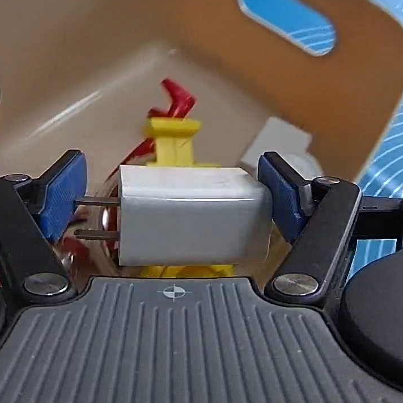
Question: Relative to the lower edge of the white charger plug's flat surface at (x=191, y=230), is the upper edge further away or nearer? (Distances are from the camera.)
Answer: Nearer.

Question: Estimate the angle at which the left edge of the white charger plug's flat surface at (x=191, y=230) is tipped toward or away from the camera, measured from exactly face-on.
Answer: 8° toward.

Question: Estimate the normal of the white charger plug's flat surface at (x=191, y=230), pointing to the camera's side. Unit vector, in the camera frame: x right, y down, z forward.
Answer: x=0.14, y=0.47, z=-0.87

